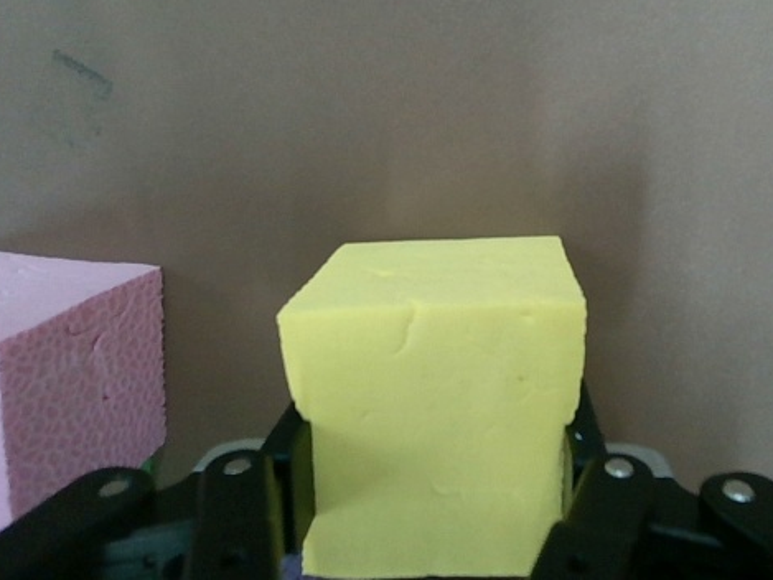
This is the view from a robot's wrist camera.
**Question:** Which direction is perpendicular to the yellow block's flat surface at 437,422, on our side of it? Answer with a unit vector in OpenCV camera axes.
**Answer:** (-0.14, 0.38, -0.92)

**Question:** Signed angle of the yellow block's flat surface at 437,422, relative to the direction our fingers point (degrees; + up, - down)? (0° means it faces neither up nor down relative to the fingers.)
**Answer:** -8

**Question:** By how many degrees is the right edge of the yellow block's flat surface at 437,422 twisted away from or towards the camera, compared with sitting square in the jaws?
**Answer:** 0°

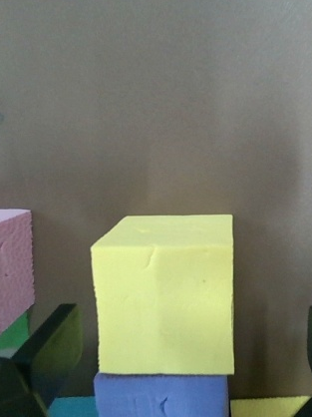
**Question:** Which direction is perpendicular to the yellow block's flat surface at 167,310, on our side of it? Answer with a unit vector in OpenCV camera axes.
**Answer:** (-0.05, 0.21, -0.98)

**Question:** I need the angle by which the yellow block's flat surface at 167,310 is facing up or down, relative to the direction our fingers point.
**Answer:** down by 3°

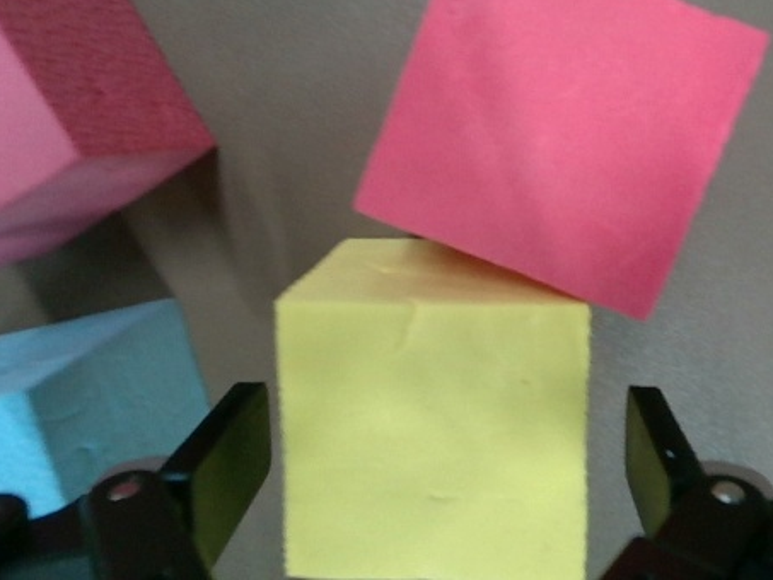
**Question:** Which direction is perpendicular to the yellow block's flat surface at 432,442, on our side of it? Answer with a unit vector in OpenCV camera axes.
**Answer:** (-0.18, 0.28, -0.94)

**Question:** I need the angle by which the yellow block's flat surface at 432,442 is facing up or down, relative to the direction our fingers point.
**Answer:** down by 2°

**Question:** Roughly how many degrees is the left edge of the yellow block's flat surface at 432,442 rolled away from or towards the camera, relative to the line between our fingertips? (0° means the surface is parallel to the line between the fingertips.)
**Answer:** away by 2°

